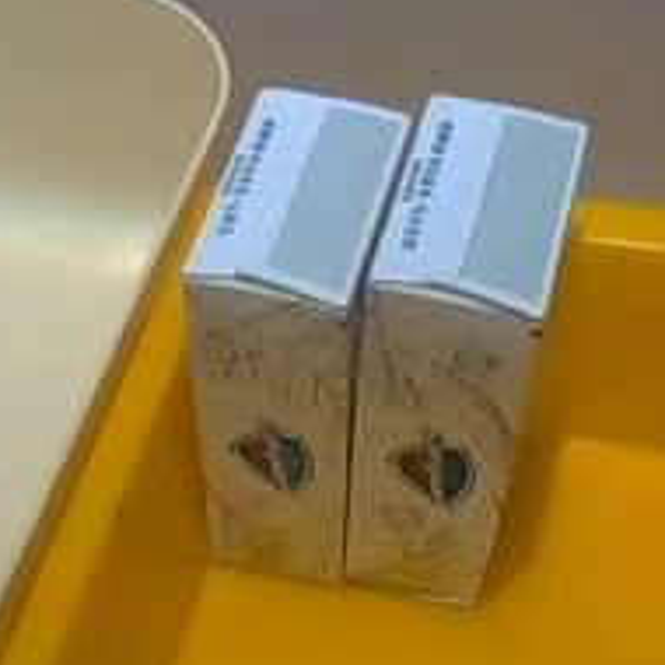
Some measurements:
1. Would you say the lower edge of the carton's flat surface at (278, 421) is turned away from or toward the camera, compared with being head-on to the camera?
away from the camera
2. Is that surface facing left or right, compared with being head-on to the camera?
left
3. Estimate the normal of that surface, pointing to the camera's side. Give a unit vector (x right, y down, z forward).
(-0.24, 0.68, -0.69)
